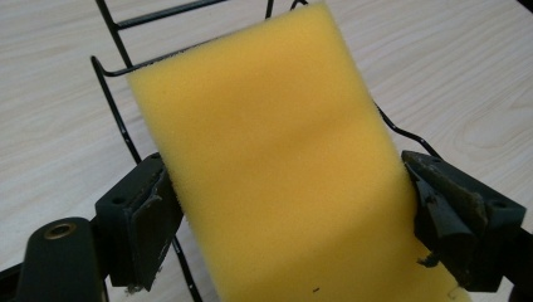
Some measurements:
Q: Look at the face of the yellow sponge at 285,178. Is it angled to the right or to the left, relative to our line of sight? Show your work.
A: Normal (right, down, forward): x=0.10, y=-0.07, z=-0.99
Result: Right
